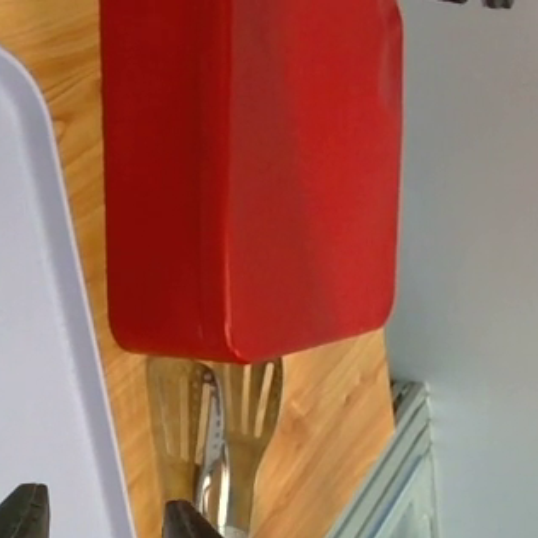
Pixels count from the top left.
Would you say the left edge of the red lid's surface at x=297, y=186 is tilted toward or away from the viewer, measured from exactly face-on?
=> Toward.
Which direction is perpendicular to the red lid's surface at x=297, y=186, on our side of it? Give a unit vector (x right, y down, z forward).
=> [0.86, 0.02, -0.52]
